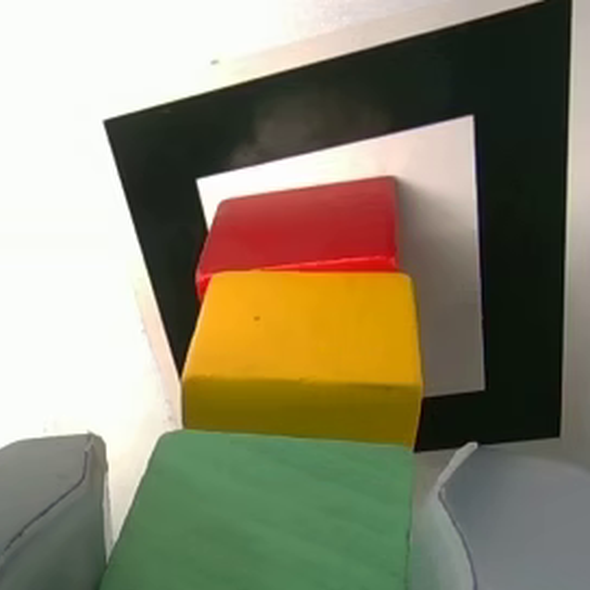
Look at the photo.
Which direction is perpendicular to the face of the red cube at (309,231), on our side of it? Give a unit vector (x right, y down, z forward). (-0.10, -0.87, -0.48)
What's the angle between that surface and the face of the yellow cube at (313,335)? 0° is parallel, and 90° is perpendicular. 5°
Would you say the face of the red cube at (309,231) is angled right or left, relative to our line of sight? Left
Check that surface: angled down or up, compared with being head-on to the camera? Up
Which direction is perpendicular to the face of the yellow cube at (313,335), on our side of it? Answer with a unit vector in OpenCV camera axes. (-0.03, -0.85, -0.52)
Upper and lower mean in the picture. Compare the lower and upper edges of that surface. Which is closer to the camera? Lower
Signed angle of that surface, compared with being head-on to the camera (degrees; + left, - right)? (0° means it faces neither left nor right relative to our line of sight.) 2
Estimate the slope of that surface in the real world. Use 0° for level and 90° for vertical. 86°
